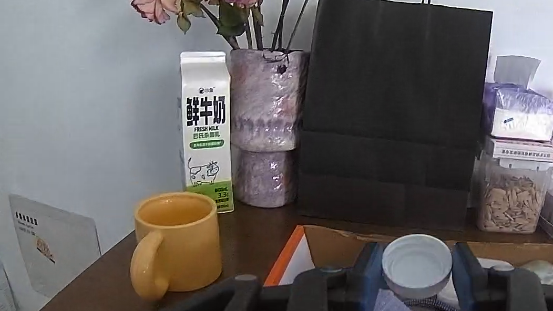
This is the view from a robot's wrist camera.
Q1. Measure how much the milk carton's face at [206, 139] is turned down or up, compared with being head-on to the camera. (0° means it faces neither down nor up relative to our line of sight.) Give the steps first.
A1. Normal (right, down, forward): x=0.34, y=0.23, z=-0.91
Result: down by 12 degrees

